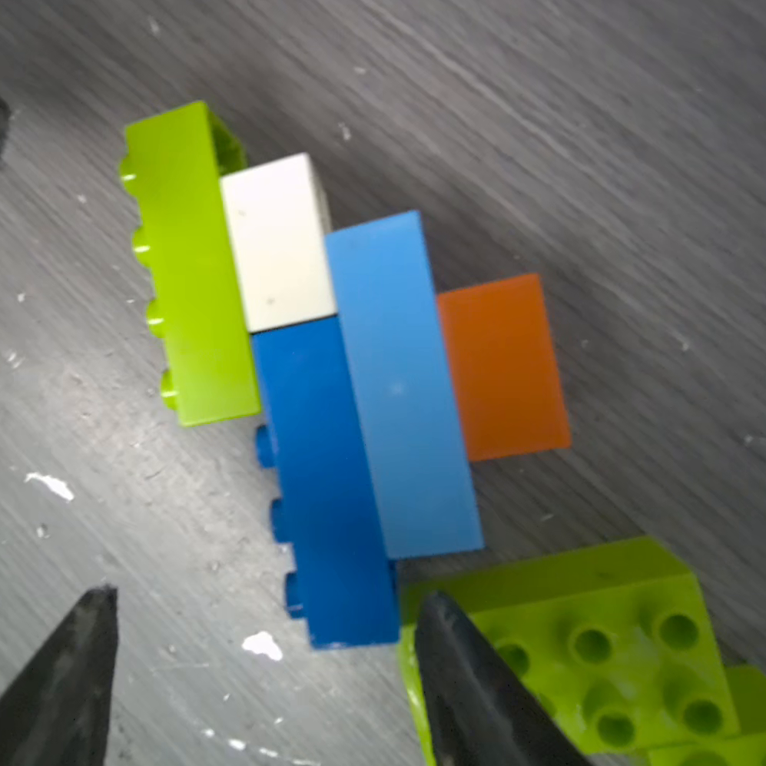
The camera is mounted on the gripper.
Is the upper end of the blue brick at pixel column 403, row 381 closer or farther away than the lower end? Closer.
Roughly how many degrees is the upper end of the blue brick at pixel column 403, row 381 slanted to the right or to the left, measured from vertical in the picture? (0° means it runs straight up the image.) Left by 13 deg.
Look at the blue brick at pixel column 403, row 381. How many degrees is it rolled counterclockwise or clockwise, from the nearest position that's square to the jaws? CCW by 16 deg.
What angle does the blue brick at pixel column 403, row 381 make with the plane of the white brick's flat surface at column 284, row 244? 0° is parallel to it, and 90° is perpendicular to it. 1 deg.
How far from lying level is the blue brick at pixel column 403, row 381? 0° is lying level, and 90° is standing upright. 1 deg.
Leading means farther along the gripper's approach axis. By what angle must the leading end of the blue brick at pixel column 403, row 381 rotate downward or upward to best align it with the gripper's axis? Turn it down by 63 deg.
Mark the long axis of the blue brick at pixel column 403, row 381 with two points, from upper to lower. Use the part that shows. column 367, row 222 and column 442, row 554
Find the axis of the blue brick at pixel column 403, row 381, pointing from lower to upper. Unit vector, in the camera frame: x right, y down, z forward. (-0.22, -0.96, -0.14)
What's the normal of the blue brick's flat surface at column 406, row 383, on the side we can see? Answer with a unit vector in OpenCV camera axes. (-0.02, 0.15, -0.99)
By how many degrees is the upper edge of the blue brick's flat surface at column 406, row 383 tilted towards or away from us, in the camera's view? Towards by 9 deg.
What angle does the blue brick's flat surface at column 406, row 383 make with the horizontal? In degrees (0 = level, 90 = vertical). 1 deg.
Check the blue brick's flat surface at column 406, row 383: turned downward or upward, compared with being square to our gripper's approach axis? Up.
